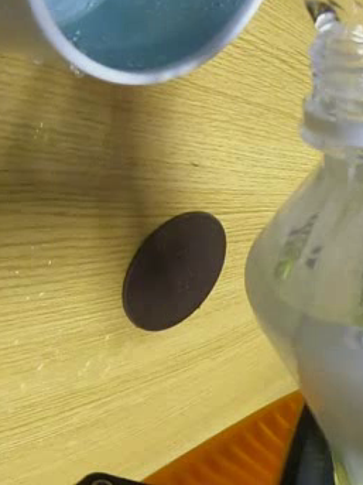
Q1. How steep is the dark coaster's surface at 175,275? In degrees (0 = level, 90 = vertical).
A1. 1°

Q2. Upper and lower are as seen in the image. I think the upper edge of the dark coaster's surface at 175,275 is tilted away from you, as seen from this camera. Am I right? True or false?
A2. false

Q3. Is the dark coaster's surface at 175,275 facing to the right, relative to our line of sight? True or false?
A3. true

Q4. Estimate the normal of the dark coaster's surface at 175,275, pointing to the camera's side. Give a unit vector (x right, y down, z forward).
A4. [0.67, 0.40, -0.62]

